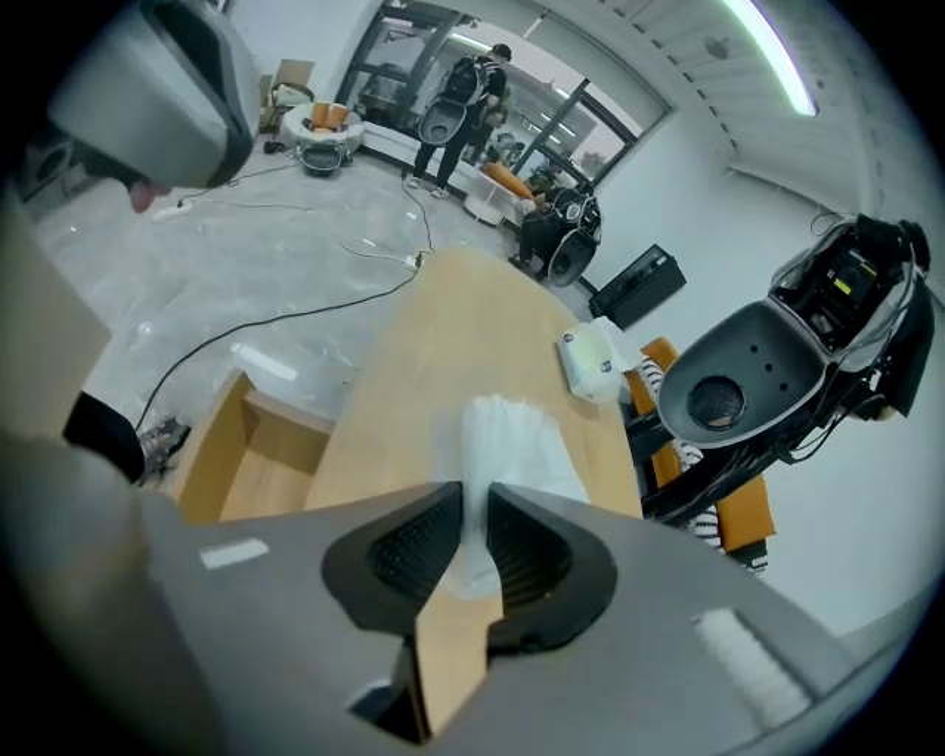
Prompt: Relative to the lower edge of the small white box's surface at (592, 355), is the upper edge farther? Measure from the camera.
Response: Yes

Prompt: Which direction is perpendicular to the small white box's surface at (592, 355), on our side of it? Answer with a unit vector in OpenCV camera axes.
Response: [-0.43, -0.46, -0.78]

